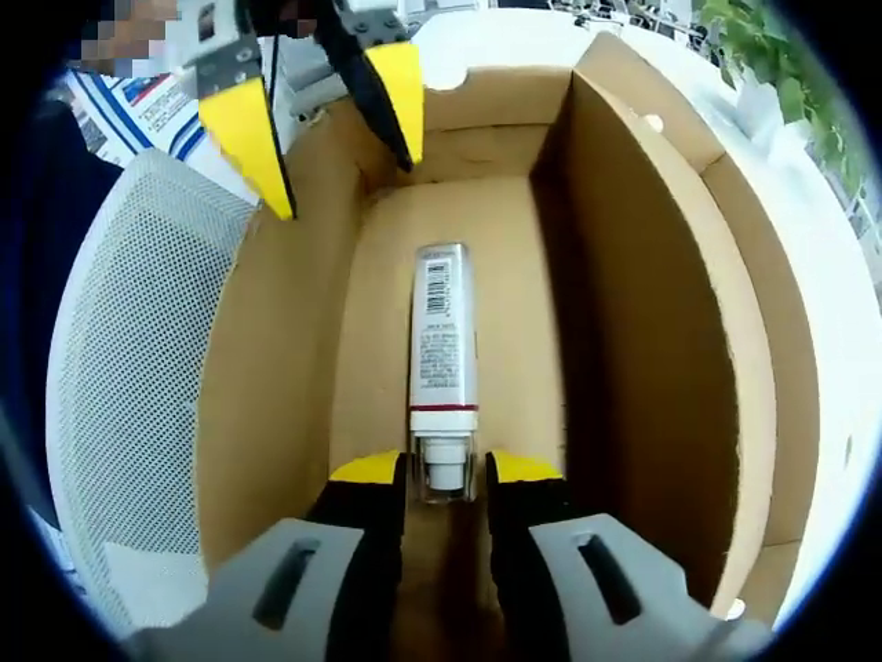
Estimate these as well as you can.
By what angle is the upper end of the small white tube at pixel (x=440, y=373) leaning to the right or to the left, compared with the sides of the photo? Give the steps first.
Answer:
Ends: upper (x=438, y=244); lower (x=442, y=501)
Result: 1° left
